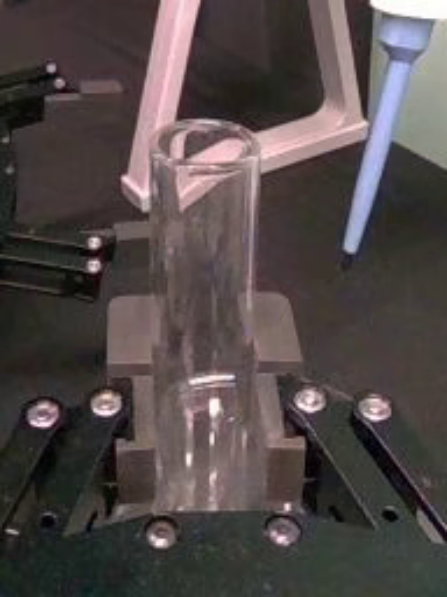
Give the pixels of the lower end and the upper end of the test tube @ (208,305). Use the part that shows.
(207,511) and (208,120)
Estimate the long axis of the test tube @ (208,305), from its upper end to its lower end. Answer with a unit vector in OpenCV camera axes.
(-0.02, 0.87, 0.49)
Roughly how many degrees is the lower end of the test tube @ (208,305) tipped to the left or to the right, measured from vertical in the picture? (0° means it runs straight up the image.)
0 degrees
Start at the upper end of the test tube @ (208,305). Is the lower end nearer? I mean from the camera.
no
